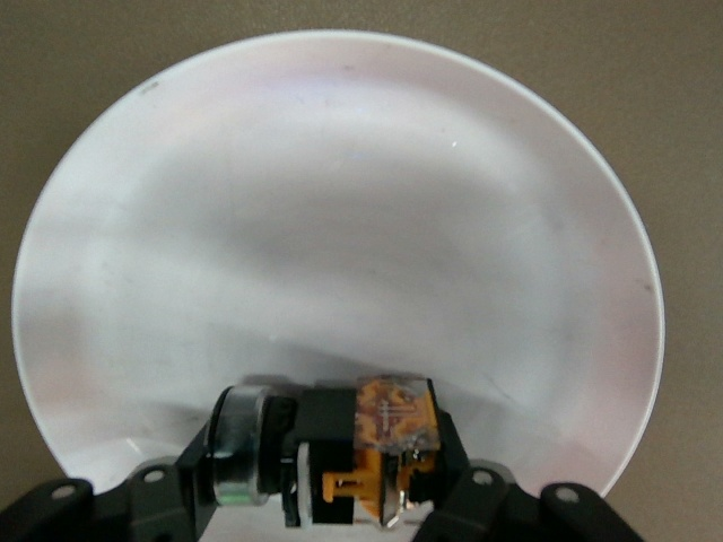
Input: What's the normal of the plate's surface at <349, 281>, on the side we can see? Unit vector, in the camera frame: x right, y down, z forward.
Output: (-0.02, 0.31, -0.95)
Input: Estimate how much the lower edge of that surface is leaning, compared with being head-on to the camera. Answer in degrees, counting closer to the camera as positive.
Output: -19
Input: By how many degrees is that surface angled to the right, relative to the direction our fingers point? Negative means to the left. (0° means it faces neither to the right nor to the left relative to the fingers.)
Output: -1
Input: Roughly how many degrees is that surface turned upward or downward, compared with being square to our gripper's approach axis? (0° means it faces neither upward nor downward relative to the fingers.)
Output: Downward by 12°.
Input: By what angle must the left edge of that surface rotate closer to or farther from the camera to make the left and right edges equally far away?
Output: Turn it closer to the camera by 3°.
